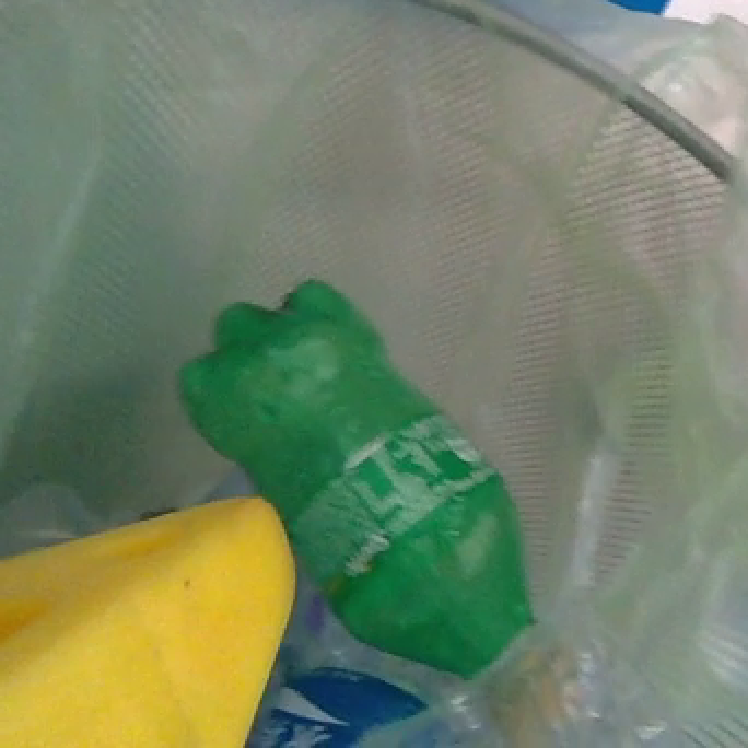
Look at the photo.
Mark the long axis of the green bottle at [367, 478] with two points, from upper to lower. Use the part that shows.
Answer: [236, 302] and [499, 654]
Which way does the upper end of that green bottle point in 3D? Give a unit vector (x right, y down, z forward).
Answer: x=-0.56, y=-0.73, z=0.39
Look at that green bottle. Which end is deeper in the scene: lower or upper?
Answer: Upper
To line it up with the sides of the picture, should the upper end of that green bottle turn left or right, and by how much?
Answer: Turn it right by 37 degrees
